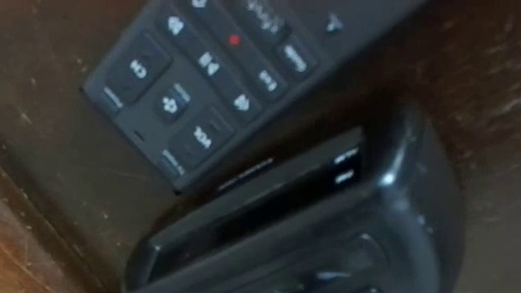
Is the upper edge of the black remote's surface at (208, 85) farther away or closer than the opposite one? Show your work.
Normal (right, down, forward): x=-0.27, y=0.43, z=-0.86
Result: Closer

